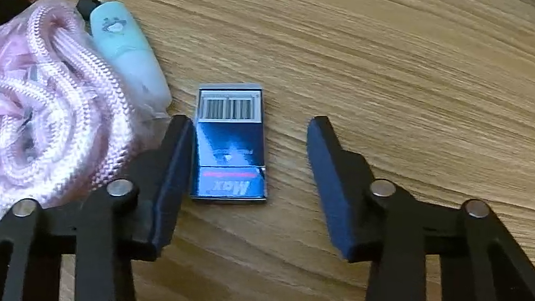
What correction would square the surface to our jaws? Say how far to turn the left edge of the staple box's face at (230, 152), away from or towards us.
turn it towards us by 1 degree
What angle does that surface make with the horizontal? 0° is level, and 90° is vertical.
5 degrees
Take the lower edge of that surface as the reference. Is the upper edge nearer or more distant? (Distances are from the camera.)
more distant
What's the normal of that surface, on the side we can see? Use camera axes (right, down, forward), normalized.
[0.04, -0.29, -0.95]
